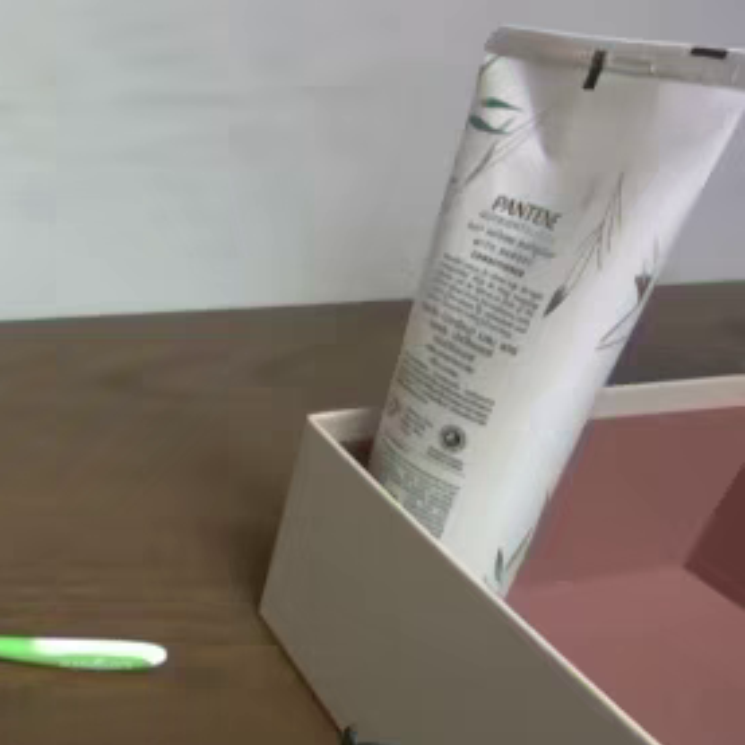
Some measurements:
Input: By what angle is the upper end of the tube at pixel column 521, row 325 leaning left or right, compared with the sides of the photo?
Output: right by 22°
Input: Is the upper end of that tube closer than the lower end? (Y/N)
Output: Y
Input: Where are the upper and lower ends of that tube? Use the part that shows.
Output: column 641, row 29 and column 425, row 570
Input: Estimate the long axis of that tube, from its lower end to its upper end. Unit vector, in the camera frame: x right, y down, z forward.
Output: [0.24, -0.93, -0.28]
